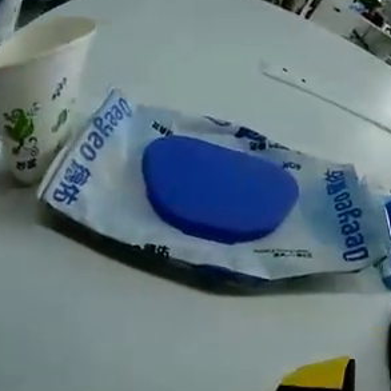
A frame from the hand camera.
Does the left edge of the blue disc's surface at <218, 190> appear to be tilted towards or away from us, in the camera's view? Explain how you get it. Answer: Normal (right, down, forward): [0.15, -0.66, -0.74]
Result: Towards us.
